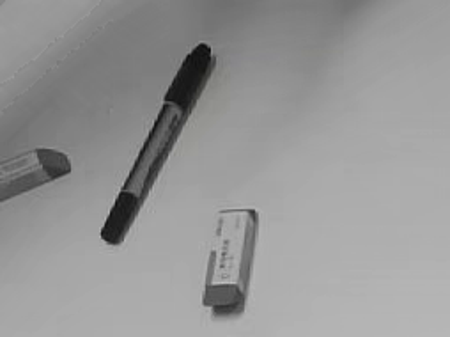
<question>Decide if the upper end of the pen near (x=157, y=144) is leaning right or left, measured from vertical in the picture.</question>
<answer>Right.</answer>
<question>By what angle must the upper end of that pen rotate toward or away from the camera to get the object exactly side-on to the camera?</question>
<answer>Turn it 34° toward the camera.</answer>
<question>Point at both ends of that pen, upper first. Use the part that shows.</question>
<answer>(x=207, y=45) and (x=108, y=242)</answer>
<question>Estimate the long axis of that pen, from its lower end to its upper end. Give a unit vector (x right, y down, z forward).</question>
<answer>x=0.35, y=-0.75, z=0.57</answer>
